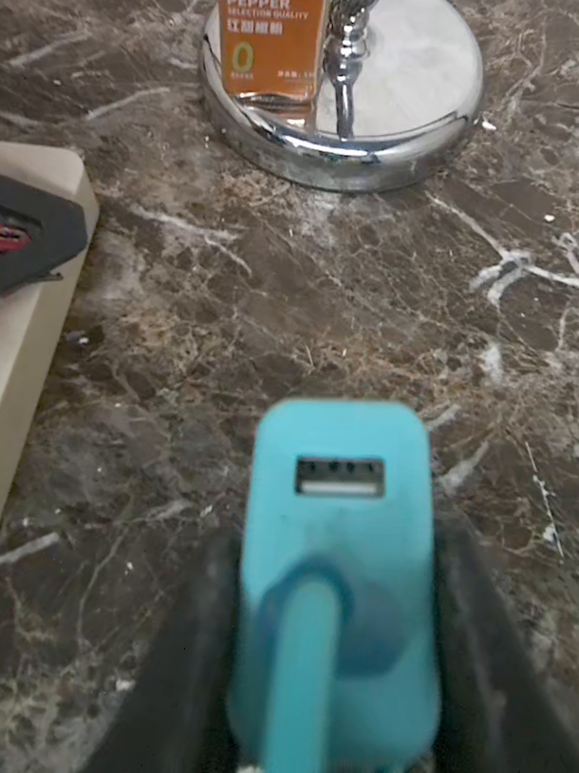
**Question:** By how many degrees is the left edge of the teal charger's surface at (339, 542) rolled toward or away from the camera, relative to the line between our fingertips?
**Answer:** Toward by 1°.

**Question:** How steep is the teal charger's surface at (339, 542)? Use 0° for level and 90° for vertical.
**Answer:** 7°.

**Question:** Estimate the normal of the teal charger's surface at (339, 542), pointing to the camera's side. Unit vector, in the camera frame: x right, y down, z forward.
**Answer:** (-0.04, -0.31, -0.95)

